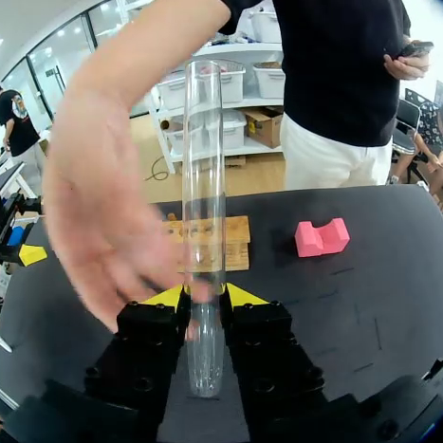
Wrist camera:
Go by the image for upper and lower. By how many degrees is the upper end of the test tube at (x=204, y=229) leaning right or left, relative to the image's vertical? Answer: 0 degrees
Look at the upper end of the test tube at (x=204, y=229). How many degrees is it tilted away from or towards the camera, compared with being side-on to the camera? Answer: 3 degrees away
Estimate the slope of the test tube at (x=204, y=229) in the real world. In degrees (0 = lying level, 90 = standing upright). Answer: 34 degrees
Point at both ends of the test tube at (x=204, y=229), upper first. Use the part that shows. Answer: (x=206, y=61) and (x=205, y=397)
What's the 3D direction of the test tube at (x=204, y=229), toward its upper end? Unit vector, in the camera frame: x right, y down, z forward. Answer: (0.00, -1.00, 0.07)
